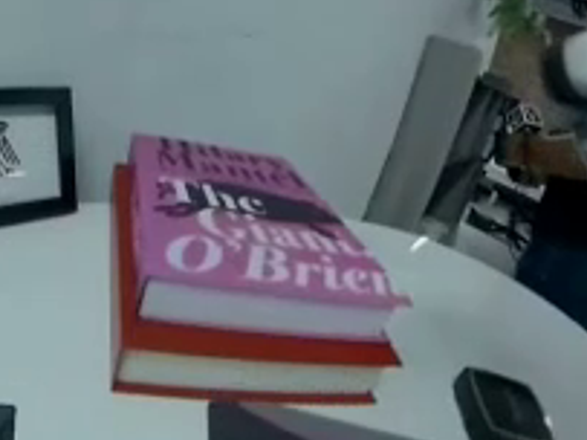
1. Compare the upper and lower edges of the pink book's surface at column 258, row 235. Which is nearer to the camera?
lower
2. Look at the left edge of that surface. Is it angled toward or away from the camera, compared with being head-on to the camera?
toward
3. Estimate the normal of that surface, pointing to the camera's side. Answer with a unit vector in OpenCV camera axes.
(0.33, -0.86, -0.38)
